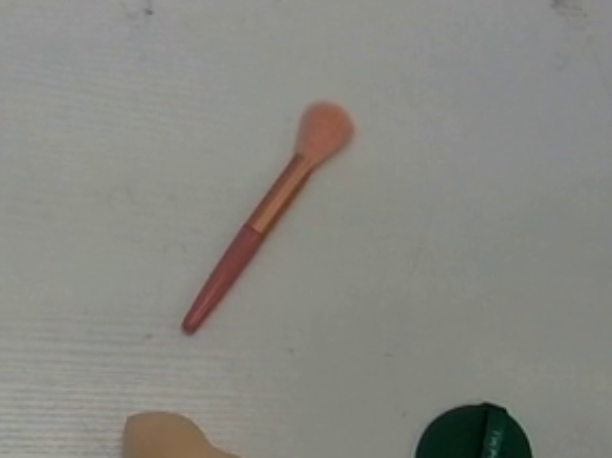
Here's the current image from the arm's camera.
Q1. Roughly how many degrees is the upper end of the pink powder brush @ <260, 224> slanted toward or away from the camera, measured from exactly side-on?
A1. 24 degrees away

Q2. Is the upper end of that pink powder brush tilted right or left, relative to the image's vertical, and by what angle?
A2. 35 degrees right

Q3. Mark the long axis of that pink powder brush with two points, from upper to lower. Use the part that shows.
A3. <342, 108> and <184, 331>

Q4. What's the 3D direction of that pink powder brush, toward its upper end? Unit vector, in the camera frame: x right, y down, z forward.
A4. x=0.52, y=-0.74, z=0.42

